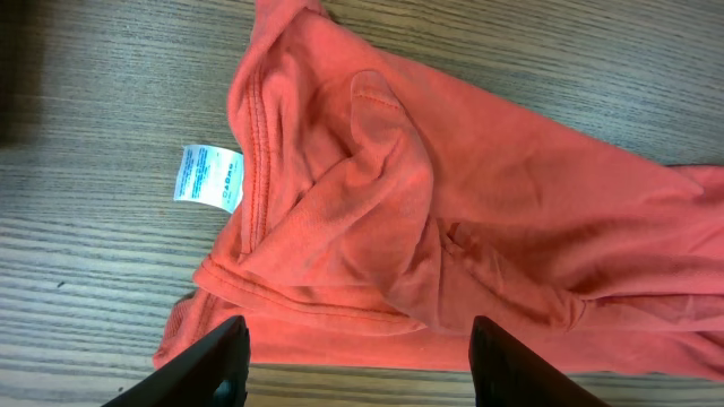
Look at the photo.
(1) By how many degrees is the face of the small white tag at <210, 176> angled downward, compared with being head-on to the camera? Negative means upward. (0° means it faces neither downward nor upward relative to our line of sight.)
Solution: 12
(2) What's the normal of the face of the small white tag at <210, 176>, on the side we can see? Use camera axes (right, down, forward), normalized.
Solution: (0.08, 0.27, -0.96)
